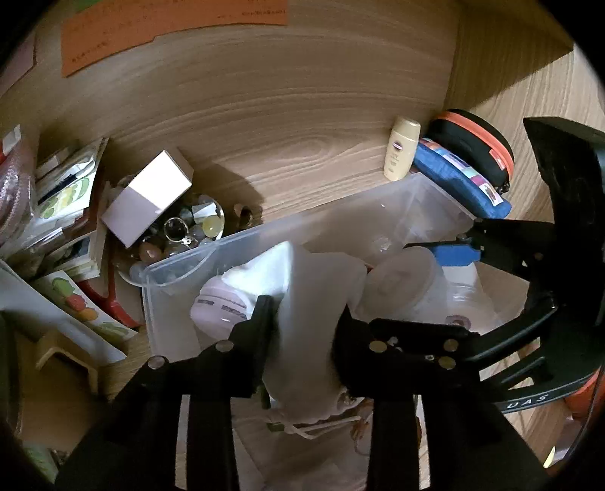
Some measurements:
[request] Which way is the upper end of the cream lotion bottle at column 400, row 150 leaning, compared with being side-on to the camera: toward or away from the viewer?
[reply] Toward the viewer
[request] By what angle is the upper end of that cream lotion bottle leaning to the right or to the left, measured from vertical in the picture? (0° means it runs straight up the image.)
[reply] To the right by 15 degrees
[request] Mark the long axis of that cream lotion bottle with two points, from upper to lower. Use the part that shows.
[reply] column 408, row 118 and column 391, row 181
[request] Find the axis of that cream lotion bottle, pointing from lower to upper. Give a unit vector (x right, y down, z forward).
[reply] (0.03, -0.67, -0.75)
